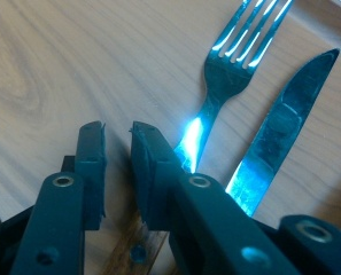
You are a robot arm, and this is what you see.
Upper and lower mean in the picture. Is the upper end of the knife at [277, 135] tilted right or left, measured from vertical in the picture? Right
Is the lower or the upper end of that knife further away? Upper
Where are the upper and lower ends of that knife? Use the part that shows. [327, 47] and [236, 208]
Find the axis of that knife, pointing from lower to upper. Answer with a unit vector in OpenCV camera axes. (0.51, -0.74, 0.43)
